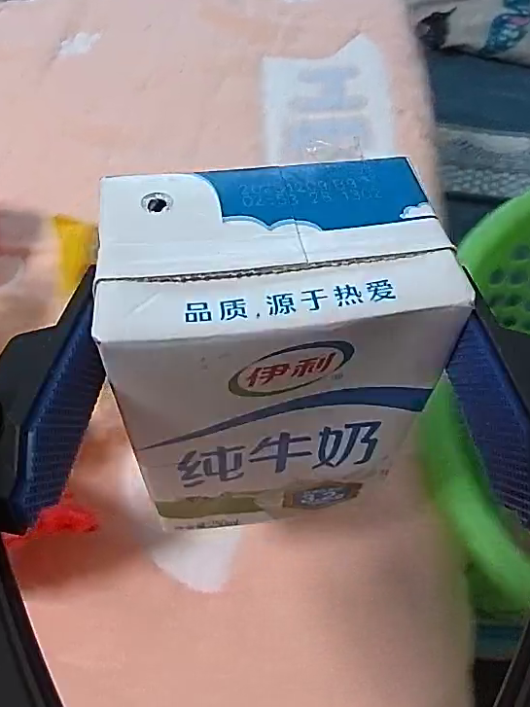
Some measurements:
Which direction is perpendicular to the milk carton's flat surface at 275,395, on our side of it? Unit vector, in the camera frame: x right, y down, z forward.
[0.16, 0.83, -0.54]
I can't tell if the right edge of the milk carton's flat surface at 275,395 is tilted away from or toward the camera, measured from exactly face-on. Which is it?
Away
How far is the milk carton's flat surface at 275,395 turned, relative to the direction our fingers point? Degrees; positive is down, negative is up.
20
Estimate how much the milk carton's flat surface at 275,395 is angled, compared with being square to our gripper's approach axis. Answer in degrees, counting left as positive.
-11
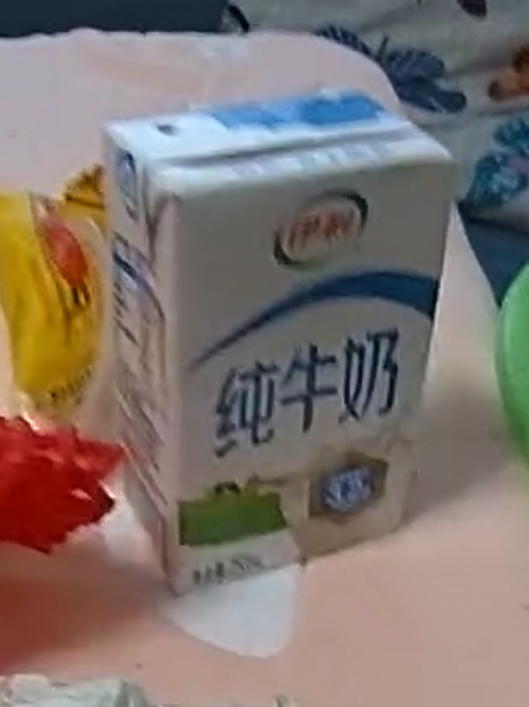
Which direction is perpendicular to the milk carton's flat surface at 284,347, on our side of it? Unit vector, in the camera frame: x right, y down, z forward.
[0.44, 0.51, -0.74]
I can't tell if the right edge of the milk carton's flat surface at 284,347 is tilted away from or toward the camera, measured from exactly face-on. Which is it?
Away
